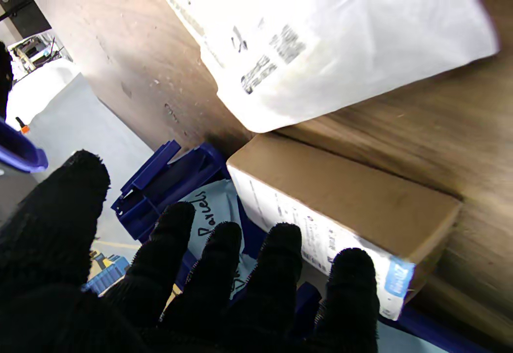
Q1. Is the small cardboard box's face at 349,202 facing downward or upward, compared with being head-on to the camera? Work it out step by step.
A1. Normal (right, down, forward): x=-0.24, y=-0.66, z=-0.71
Result: up

